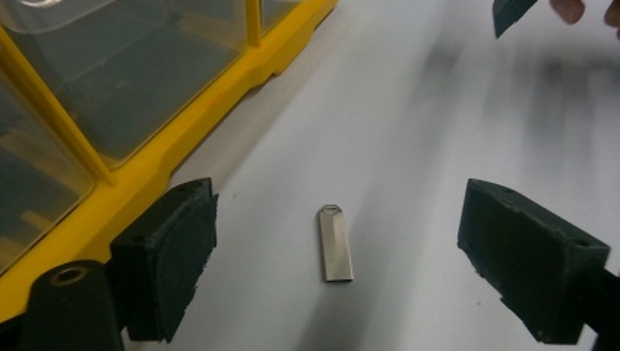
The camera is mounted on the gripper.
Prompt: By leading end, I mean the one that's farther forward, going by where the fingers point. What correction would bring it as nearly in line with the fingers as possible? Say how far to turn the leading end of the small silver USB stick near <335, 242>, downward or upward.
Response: turn it 37° downward

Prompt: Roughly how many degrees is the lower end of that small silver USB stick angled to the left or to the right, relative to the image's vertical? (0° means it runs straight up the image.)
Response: 7° to the right

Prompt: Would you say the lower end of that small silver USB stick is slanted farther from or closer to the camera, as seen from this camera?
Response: closer to the camera

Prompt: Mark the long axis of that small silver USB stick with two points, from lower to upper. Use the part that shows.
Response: <340, 281> and <330, 204>

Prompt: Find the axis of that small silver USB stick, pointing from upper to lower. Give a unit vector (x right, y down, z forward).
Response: [0.07, 0.81, -0.58]

